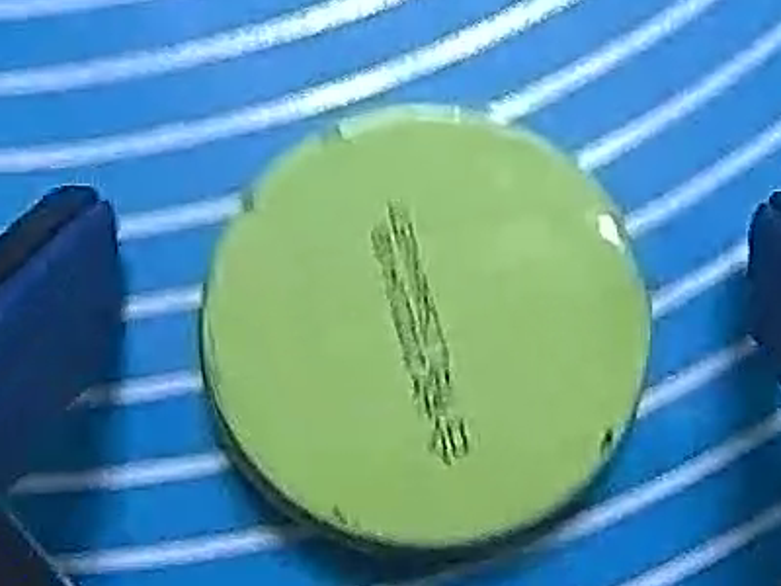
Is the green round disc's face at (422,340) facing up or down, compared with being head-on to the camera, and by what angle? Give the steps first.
Normal (right, down, forward): [0.06, -0.10, -0.99]
Result: Up by 4°
